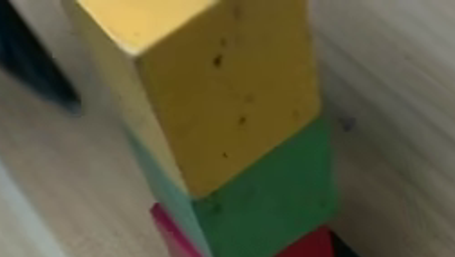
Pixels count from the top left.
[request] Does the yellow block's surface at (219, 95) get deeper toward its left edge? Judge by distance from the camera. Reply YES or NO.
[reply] NO
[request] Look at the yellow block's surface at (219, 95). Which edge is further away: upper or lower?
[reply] Lower
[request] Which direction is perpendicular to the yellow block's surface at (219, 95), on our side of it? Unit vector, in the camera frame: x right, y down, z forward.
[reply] [0.51, 0.51, -0.69]
